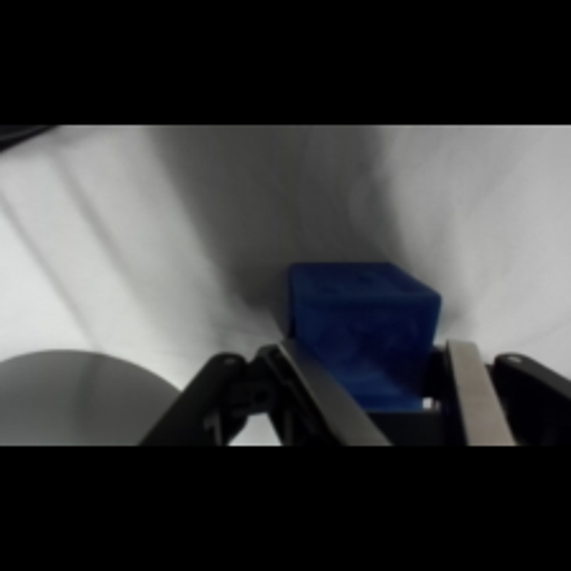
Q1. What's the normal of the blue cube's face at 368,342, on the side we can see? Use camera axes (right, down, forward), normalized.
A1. x=-0.01, y=0.26, z=-0.97

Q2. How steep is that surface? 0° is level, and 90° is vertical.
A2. 2 deg

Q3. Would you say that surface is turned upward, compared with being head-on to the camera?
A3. no

